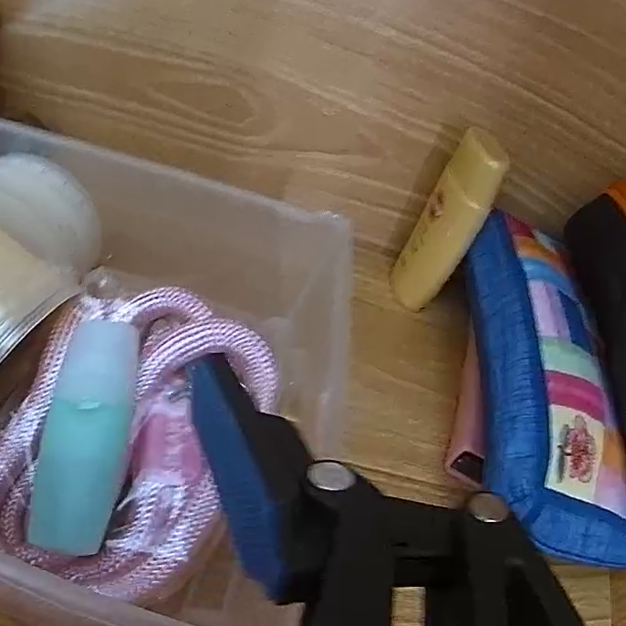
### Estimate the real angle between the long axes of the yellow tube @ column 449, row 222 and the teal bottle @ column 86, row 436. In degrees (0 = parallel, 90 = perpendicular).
68°

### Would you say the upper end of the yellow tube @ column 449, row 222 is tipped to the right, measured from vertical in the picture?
yep

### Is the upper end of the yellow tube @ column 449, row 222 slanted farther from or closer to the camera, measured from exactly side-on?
closer

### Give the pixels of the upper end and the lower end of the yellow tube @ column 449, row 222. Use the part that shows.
column 491, row 135 and column 402, row 306

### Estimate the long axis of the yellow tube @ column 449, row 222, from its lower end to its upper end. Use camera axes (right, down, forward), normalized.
x=0.37, y=-0.68, z=-0.63

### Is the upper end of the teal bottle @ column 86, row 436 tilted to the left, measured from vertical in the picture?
nope

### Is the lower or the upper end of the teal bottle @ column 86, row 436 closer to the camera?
lower

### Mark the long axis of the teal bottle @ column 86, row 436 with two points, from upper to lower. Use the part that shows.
column 112, row 316 and column 59, row 556

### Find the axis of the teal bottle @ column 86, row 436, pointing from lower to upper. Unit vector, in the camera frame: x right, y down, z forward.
x=0.01, y=-0.91, z=0.41

